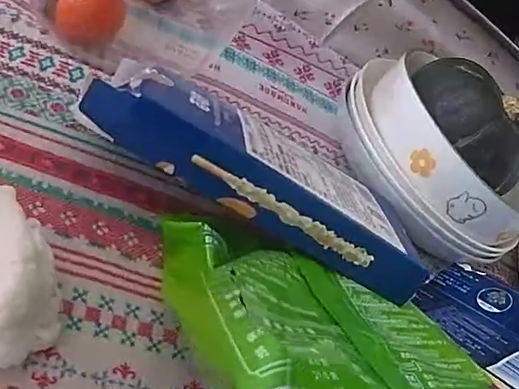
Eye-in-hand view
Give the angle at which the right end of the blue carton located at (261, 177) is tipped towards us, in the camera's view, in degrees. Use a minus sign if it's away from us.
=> -21
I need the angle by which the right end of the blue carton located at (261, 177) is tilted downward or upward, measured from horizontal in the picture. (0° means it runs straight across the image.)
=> downward by 29°
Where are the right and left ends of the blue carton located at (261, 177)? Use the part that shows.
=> (429, 275) and (89, 86)
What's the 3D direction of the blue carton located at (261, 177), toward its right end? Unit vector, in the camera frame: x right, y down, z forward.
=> [0.83, 0.46, 0.32]
